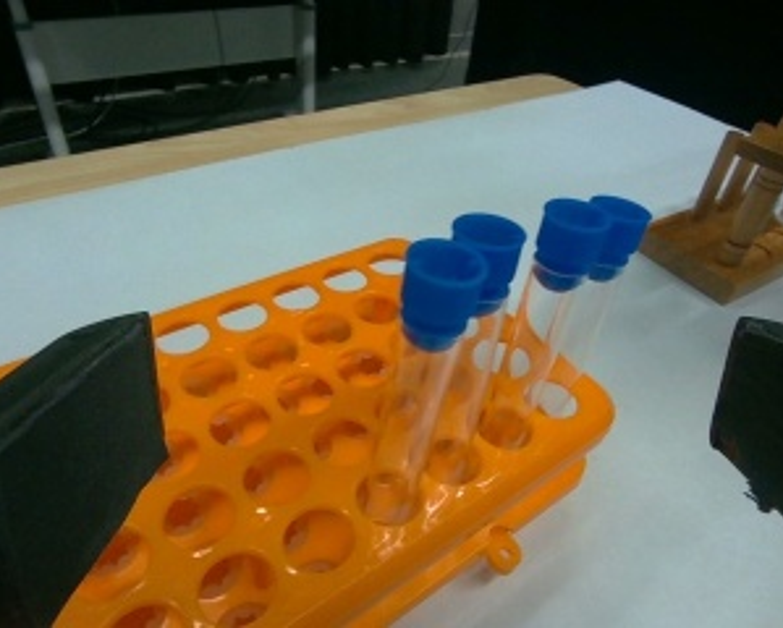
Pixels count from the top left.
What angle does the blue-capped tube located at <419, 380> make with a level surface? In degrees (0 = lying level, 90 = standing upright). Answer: 87 degrees
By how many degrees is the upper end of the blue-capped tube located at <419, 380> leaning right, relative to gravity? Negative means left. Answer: 3
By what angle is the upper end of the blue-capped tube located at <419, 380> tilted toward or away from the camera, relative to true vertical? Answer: toward the camera by 1 degree
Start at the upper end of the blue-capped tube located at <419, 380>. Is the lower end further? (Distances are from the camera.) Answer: yes
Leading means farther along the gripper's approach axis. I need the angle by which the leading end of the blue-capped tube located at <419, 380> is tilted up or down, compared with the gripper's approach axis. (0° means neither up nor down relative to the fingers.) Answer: down by 66 degrees
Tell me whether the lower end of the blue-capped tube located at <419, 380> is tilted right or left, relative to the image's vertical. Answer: left
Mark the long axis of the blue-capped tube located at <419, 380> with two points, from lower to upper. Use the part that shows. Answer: <383, 524> and <453, 242>
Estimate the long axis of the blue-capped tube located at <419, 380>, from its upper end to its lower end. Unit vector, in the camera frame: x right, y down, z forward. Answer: (-0.13, 0.74, 0.66)
